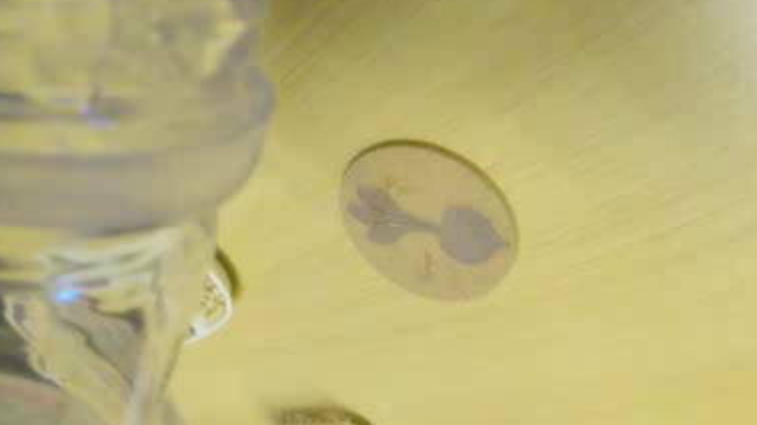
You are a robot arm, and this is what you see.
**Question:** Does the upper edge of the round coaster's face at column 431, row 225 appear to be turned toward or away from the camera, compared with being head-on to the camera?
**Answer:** Toward the camera

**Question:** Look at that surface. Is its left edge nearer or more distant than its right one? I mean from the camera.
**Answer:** More distant

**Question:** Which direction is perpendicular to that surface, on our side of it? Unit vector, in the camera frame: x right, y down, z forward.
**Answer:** x=-0.46, y=0.59, z=-0.66

